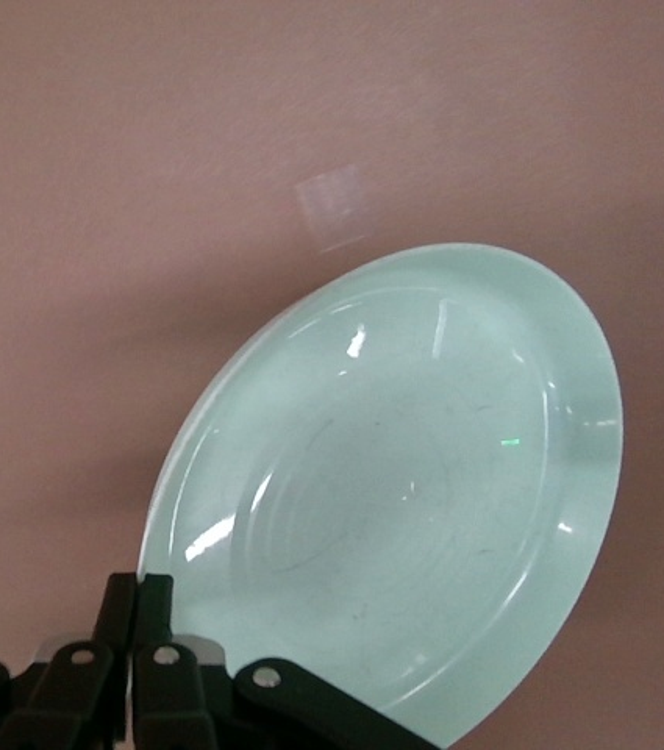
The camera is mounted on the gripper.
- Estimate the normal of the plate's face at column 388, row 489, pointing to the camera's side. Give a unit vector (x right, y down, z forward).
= [0.41, 0.27, -0.87]
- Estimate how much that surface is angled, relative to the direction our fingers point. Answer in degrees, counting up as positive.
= -12
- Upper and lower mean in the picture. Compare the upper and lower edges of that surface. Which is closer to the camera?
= Upper.
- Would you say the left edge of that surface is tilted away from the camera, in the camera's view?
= No.
